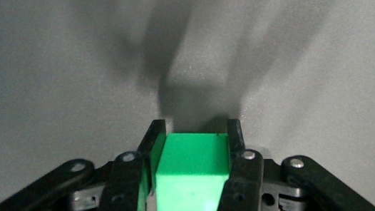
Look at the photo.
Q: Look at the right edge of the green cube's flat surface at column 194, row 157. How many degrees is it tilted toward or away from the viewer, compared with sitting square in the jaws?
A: away by 1°
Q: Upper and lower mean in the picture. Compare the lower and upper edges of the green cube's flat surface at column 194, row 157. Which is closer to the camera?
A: lower
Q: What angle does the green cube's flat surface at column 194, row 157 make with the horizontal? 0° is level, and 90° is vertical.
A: 90°
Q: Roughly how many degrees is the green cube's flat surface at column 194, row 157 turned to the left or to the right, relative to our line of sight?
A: left by 3°
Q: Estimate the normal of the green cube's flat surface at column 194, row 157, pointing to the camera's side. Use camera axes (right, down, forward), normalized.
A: [-0.04, -0.87, -0.49]
